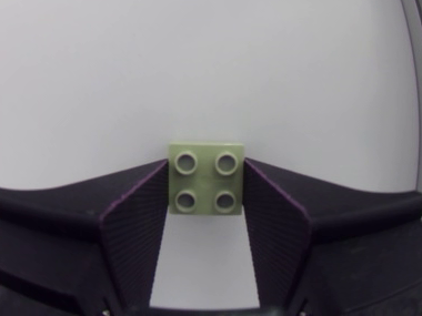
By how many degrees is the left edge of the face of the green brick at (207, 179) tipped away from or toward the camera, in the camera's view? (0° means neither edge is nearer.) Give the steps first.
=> Normal (right, down, forward): x=0.01, y=0.10, z=-1.00
Result: Away by 1°.
